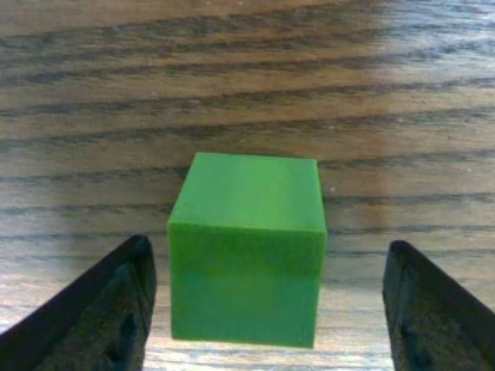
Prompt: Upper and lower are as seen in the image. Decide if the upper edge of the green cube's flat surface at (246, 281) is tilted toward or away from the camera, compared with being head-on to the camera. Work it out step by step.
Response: Normal (right, down, forward): x=-0.06, y=0.44, z=-0.90
Result: toward the camera

